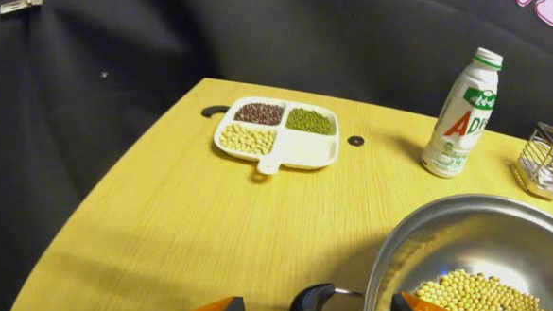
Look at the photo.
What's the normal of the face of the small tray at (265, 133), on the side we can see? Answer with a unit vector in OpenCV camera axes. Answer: [0.13, -0.78, -0.61]
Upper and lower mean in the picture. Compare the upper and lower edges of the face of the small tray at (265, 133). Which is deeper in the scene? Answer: upper
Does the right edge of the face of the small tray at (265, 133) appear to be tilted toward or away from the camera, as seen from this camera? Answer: away
